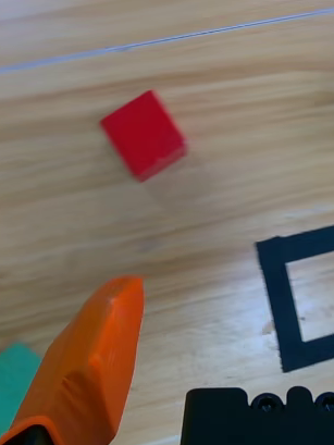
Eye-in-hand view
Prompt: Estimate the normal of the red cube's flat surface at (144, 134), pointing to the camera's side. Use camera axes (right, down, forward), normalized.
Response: [-0.07, -0.01, -1.00]

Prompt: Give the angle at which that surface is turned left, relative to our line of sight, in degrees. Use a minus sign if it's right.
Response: 7

